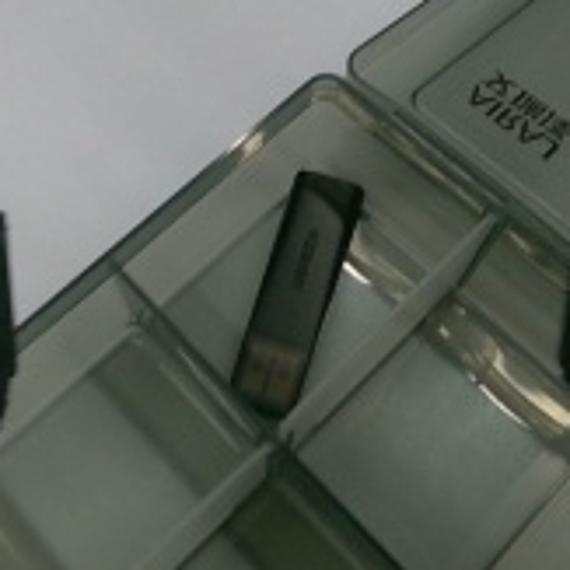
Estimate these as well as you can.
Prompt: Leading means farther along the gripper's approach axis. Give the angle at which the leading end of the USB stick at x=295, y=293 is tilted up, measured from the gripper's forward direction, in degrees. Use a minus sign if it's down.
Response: 52

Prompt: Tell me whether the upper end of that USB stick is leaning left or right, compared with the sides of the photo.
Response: Right.

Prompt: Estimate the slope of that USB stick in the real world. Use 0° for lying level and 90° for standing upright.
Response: 4°.

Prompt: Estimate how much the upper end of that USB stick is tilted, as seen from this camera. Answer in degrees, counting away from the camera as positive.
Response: 16

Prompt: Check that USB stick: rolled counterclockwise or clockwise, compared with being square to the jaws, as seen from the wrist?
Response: Clockwise.

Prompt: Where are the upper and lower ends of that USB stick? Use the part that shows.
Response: x=333, y=176 and x=257, y=412

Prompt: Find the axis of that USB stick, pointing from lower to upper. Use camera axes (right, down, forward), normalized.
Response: (0.30, -0.91, 0.27)

